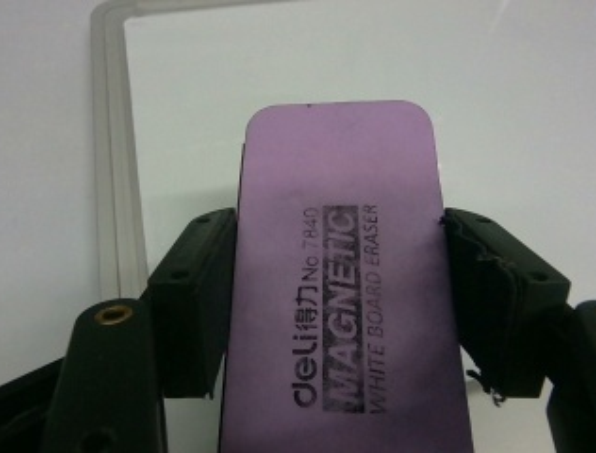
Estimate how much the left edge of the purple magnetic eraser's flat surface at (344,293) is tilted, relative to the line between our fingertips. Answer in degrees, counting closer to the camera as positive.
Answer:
-1
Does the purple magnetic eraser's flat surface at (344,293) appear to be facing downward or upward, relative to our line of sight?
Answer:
upward
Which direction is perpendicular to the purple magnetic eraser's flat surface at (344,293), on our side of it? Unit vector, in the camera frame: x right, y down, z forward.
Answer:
x=-0.03, y=-0.42, z=-0.91
